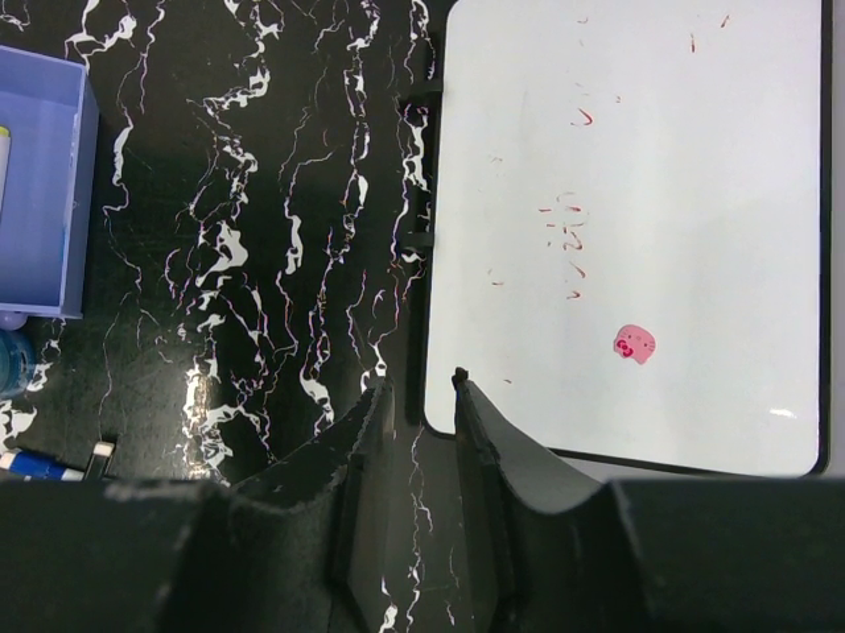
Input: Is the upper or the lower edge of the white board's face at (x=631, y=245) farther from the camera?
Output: the upper edge
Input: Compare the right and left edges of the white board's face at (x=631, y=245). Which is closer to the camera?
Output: the right edge
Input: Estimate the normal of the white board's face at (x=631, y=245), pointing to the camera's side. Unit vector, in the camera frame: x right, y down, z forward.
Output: x=-0.54, y=-0.10, z=-0.84
